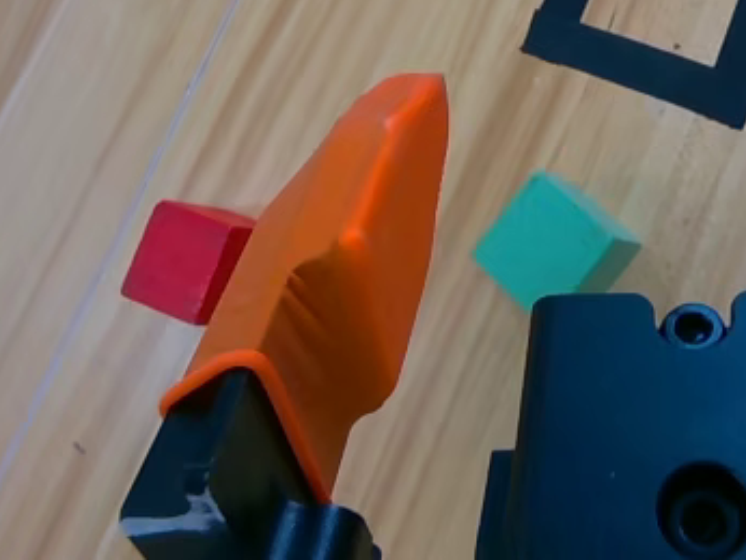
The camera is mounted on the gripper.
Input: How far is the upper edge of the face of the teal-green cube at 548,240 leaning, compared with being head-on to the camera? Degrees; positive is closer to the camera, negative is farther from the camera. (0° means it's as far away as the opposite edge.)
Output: -5
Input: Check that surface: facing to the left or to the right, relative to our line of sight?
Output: Left.
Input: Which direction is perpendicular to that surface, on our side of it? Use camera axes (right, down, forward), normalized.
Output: (-0.52, -0.06, -0.85)
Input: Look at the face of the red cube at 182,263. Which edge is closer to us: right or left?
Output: The right edge.
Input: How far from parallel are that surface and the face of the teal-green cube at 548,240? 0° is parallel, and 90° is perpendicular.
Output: 1°.
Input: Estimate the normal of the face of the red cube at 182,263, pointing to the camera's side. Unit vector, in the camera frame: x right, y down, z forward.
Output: (-0.53, -0.05, -0.84)
